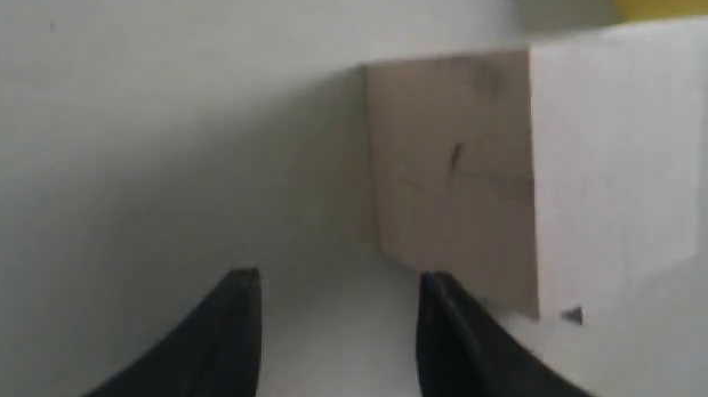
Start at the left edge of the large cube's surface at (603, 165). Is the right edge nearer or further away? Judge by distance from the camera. further away
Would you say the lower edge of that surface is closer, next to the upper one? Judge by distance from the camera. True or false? false
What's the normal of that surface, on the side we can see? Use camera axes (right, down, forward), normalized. x=0.56, y=0.14, z=-0.82
